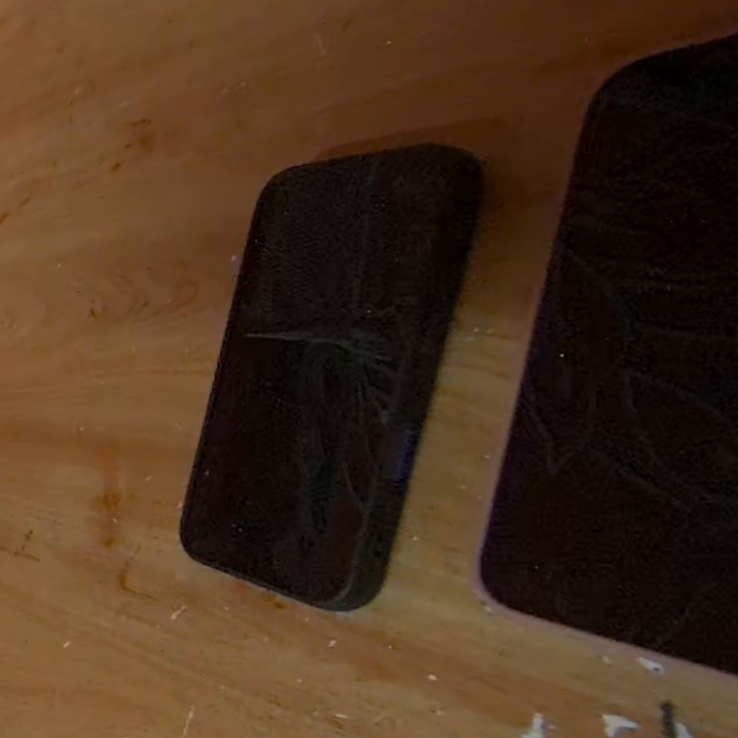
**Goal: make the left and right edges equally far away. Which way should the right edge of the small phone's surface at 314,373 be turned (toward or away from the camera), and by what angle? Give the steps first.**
Normal (right, down, forward): [-0.68, -0.21, -0.70]
Result: turn it away from the camera by 46°

